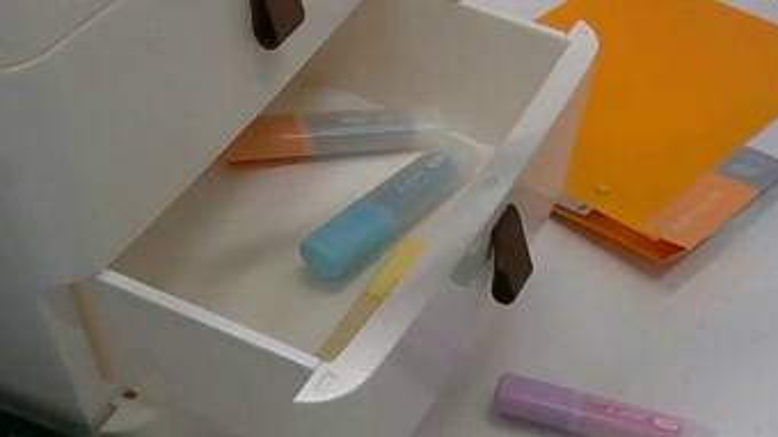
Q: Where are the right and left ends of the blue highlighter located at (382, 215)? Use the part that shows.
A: (456, 158) and (311, 271)
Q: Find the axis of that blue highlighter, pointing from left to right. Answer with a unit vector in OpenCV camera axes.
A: [0.63, -0.47, 0.62]
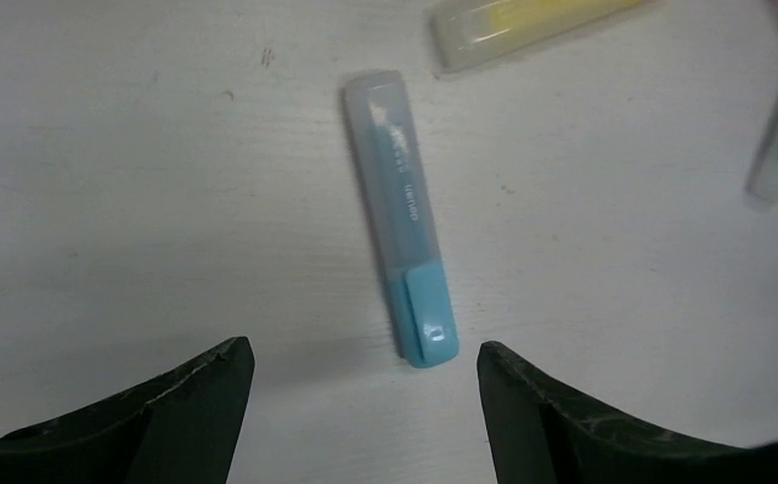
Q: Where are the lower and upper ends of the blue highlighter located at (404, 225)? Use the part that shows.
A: (434, 366) and (372, 74)
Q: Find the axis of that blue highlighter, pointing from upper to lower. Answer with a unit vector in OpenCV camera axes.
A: [0.21, 0.98, -0.01]
